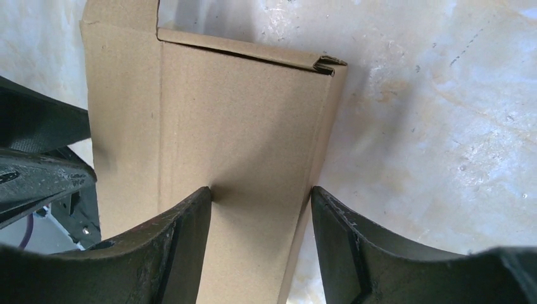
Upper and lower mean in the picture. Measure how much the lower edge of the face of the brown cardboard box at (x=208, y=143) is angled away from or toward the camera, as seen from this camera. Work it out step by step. Normal (right, down, forward): [-0.39, 0.26, -0.89]
Result: 16 deg away.
